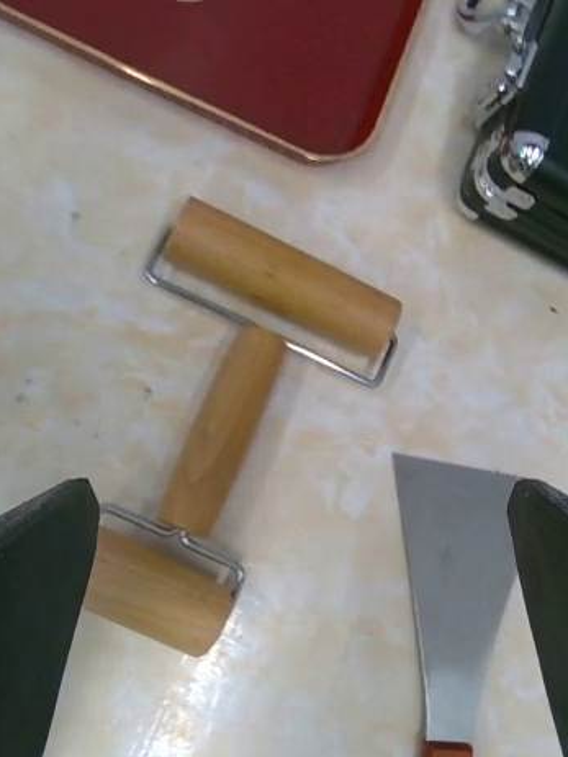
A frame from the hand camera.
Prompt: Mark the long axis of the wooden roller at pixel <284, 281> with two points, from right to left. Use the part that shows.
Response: <392, 334> and <173, 227>

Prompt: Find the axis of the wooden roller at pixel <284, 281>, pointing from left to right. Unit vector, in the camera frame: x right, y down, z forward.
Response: (0.90, 0.41, 0.14)

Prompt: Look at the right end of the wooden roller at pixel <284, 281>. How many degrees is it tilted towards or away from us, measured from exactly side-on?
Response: 5 deg away

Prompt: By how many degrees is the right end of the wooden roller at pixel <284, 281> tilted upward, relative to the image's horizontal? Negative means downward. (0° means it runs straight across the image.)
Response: -26

